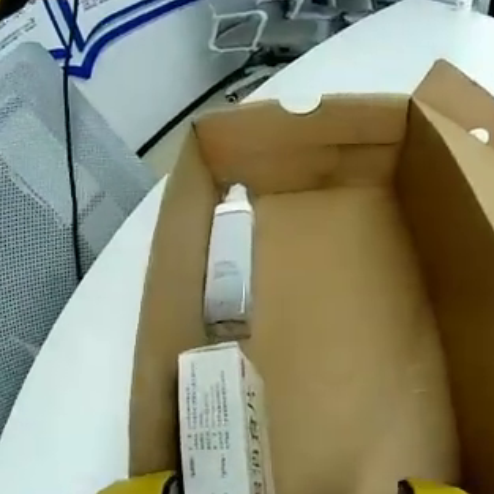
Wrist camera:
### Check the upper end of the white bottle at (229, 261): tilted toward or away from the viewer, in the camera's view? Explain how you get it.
Ends: upper (237, 185); lower (224, 338)
Axis, lower to upper (right, down, forward): (0.04, -0.82, 0.57)
Result: Away

